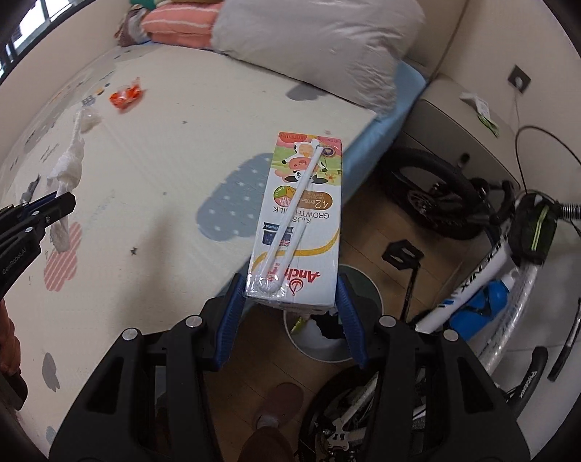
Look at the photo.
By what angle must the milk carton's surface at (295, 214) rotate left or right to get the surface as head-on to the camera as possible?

Turn it 5° left

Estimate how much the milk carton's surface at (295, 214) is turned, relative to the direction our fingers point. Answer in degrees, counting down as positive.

-36

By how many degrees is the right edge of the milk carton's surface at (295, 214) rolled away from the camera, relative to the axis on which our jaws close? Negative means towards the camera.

3

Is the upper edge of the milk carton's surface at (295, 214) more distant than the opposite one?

Yes

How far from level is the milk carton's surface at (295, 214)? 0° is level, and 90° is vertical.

3°

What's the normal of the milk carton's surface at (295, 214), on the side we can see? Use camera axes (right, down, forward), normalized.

(0.05, -0.33, -0.94)

